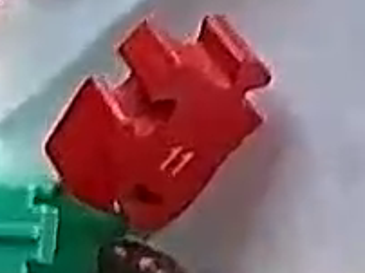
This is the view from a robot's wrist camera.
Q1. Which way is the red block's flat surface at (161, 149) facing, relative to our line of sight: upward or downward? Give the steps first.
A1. Normal (right, down, forward): (0.40, 0.65, -0.65)
Result: downward

